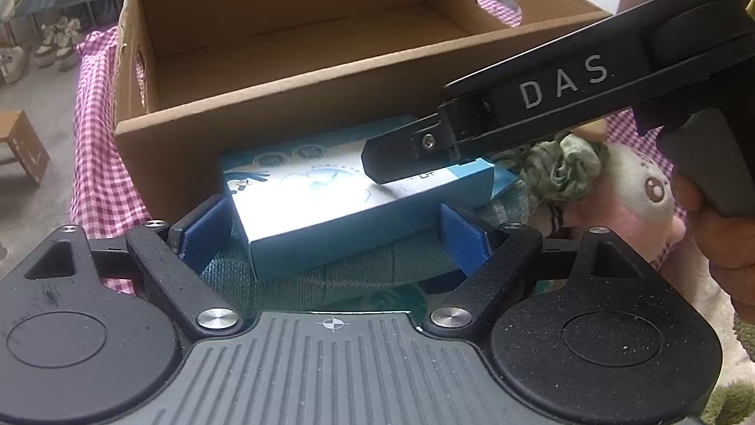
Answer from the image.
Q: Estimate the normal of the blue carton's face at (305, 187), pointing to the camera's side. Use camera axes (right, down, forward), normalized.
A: x=0.06, y=-0.76, z=-0.64
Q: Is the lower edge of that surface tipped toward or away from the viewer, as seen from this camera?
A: Toward.
